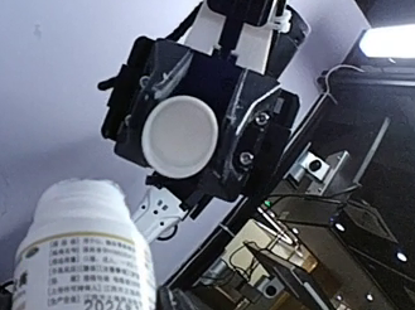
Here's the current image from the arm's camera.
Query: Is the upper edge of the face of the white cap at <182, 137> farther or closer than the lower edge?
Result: closer
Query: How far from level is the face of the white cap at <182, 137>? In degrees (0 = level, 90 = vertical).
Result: 63 degrees
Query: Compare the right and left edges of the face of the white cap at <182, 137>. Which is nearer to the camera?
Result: right
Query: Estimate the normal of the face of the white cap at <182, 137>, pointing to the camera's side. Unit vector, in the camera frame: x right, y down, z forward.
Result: [-0.13, 0.30, -0.94]
